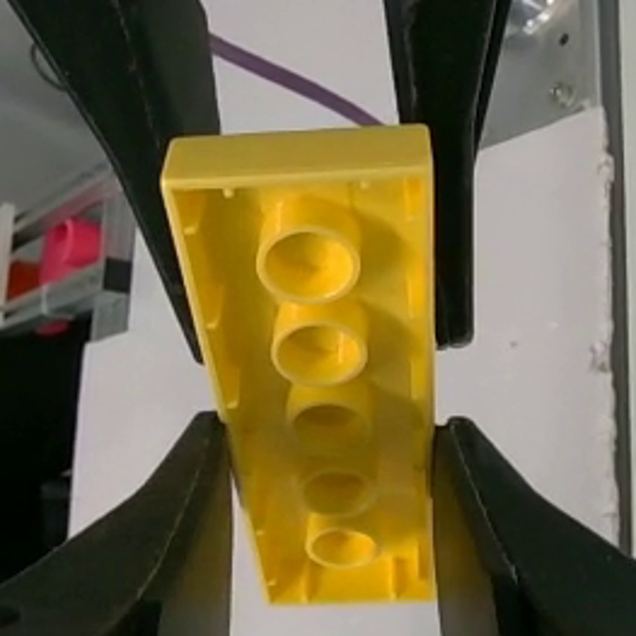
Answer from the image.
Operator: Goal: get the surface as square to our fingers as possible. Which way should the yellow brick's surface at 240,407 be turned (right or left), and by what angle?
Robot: turn it 2° right
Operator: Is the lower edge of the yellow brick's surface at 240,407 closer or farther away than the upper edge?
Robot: farther away
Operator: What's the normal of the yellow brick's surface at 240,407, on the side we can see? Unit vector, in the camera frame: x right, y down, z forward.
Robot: [-0.05, 0.65, -0.76]
